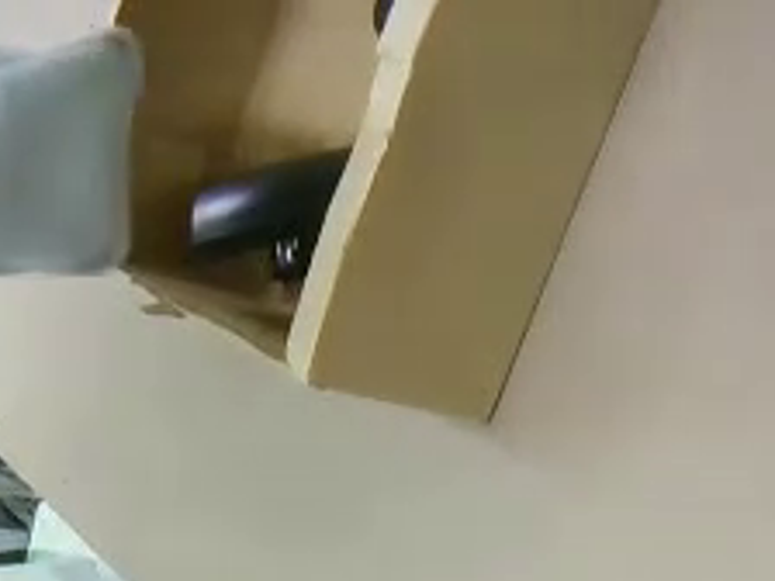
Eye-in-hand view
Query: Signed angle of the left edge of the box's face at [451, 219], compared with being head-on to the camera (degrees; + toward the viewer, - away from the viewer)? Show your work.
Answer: Normal (right, down, forward): [0.55, 0.27, -0.79]
Result: 37
